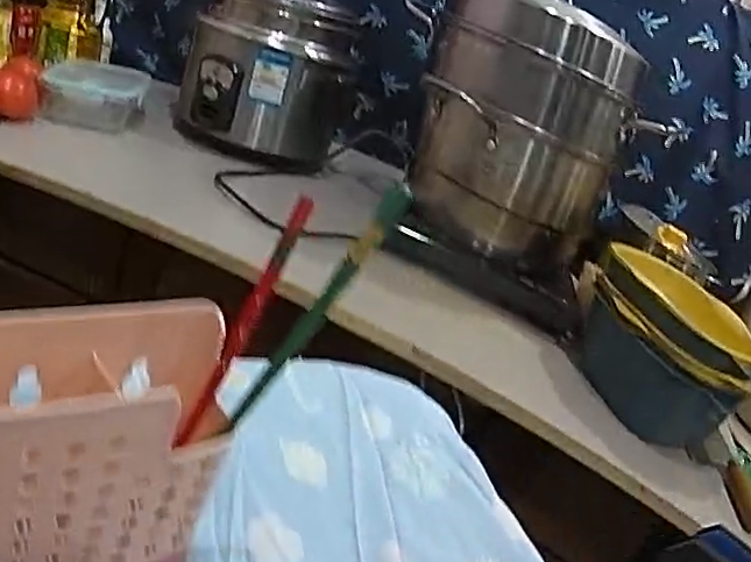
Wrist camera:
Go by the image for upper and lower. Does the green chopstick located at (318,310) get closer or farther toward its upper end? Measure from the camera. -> closer
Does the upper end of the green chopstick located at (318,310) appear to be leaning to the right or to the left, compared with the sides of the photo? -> right
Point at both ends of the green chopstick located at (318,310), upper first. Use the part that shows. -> (407,186) and (224,431)
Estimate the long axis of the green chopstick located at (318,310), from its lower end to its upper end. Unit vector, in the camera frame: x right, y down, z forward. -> (0.60, -0.77, -0.22)
